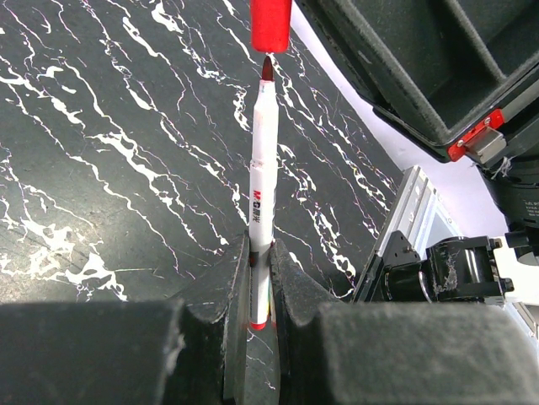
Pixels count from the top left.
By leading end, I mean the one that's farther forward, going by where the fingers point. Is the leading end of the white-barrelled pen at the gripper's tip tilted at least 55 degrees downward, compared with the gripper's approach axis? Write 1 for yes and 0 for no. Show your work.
Ends: upper <268, 56>; lower <257, 329>
Axis, lower to upper (right, down, forward): [0.05, -0.83, -0.56]
Fingers: [0.00, -0.76, 0.65]
Result: 0
